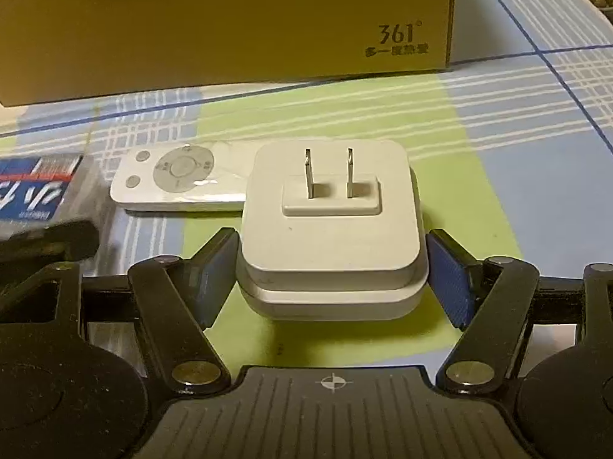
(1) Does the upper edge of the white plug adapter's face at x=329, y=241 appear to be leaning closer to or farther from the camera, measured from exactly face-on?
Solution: Farther from the camera
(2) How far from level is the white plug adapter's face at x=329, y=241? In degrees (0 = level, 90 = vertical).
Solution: 4°
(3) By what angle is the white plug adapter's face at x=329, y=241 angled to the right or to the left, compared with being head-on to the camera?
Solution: To the left by 2°
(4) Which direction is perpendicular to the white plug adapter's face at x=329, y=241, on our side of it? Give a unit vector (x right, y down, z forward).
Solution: [-0.07, -0.58, -0.81]
